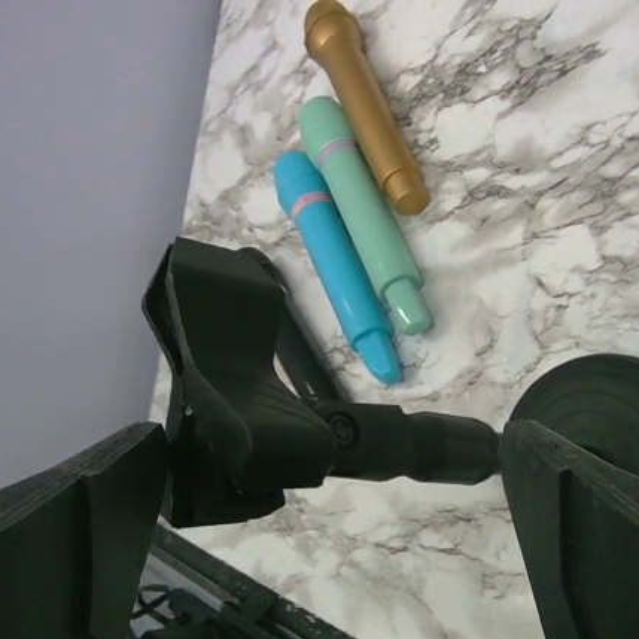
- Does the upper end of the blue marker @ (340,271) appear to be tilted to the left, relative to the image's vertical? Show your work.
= Ends: upper (284,152); lower (393,383)
Result: Yes.
